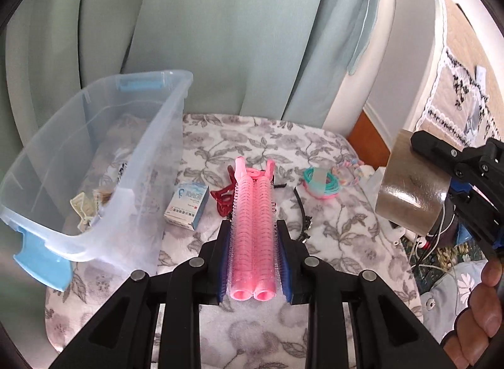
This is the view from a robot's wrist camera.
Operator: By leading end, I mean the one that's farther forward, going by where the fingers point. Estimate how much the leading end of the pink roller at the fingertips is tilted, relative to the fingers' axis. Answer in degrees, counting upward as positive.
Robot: 27
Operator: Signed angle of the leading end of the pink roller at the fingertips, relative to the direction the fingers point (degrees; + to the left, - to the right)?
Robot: -1
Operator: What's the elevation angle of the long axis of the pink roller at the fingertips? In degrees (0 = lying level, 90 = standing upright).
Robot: 5°
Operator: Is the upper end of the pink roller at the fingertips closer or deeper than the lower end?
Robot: Deeper
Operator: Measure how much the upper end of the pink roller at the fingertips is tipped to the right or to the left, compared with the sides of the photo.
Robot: Right by 2°
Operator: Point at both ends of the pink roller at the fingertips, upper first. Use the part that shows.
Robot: (246,157) and (241,300)
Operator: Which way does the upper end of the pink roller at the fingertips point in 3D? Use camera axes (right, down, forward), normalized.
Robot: x=0.00, y=-0.70, z=0.71
